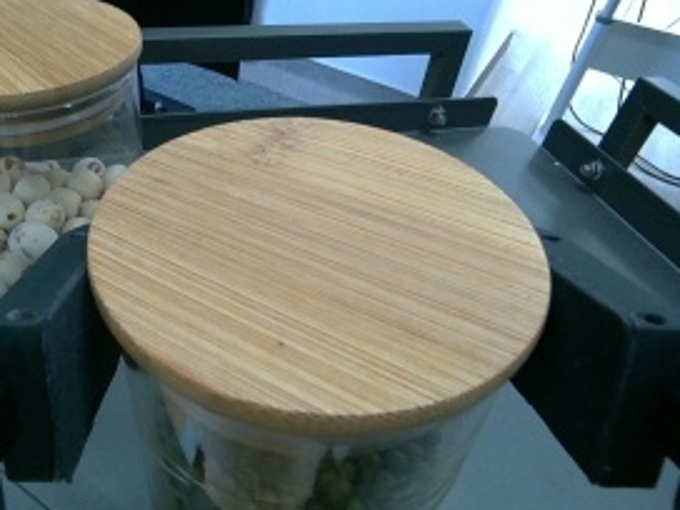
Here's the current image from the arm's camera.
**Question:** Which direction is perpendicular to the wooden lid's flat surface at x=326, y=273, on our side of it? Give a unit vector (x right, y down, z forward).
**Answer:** (0.12, -0.71, -0.70)

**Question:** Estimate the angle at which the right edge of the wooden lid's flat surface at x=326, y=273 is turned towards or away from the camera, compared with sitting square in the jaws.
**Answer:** 0°

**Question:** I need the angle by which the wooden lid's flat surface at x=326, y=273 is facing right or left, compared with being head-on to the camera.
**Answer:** 8° right

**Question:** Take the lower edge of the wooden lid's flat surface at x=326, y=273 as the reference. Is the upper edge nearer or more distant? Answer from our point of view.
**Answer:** more distant

